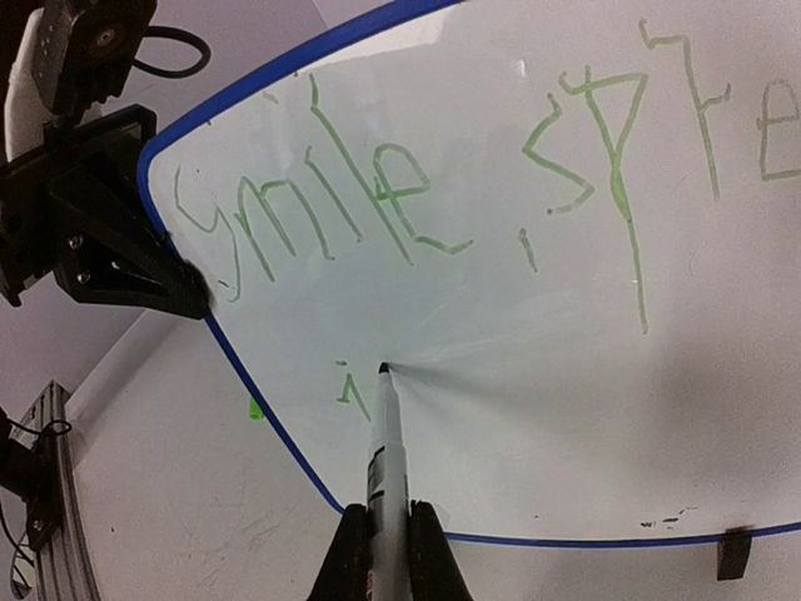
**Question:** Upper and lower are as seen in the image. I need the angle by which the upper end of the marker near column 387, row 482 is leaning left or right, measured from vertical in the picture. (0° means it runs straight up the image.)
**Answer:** 0°

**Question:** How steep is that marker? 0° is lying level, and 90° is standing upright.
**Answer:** 17°

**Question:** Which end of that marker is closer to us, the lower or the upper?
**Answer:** lower

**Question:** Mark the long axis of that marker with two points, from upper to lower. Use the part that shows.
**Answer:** column 386, row 363 and column 388, row 600

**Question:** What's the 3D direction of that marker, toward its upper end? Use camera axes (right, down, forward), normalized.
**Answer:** x=-0.03, y=-0.43, z=0.90

